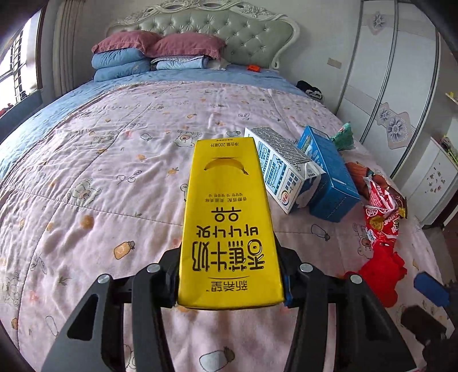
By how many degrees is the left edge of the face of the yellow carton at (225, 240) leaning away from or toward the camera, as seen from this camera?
1 deg away

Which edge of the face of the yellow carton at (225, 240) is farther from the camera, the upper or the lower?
upper

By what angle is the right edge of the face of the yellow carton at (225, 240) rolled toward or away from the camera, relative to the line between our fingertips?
1 deg toward

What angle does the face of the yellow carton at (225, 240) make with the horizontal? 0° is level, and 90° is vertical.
9 deg

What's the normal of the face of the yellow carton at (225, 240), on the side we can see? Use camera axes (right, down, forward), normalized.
(0.00, -0.64, -0.77)

